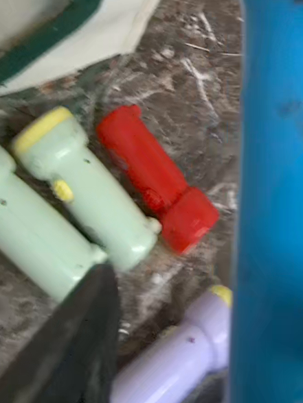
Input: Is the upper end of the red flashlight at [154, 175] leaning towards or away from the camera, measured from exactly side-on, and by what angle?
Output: 4° away from the camera
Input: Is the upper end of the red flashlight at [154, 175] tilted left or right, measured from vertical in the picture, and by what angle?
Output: 37° left
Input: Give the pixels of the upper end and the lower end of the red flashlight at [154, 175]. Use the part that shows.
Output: [108, 114] and [202, 237]
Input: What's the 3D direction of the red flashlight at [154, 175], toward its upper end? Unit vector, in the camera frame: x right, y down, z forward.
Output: (-0.64, -0.76, 0.04)
